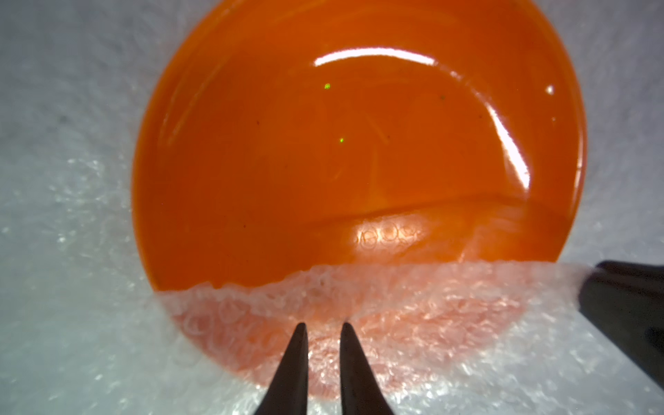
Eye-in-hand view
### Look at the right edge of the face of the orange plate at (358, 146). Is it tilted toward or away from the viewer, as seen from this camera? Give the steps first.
Normal (right, down, forward): [0.11, 0.30, -0.95]
Result: Away from the viewer.

